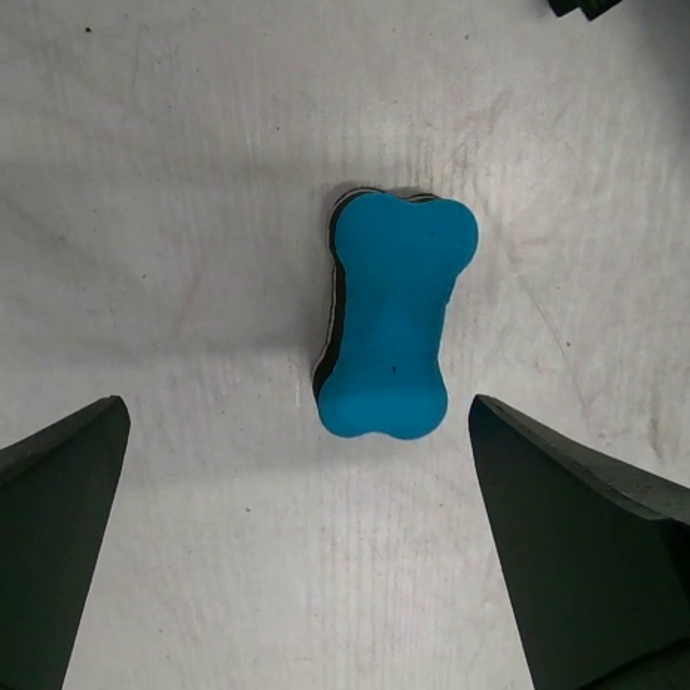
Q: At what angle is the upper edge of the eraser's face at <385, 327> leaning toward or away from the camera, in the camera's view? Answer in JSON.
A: {"direction": "toward", "degrees": 17}
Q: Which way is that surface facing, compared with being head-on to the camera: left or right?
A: Right
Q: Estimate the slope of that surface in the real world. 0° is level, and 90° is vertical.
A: 3°
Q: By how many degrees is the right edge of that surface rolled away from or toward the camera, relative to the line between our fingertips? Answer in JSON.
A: {"direction": "away", "degrees": 3}
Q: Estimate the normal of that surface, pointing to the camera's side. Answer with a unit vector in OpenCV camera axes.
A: [0.11, 0.32, -0.94]
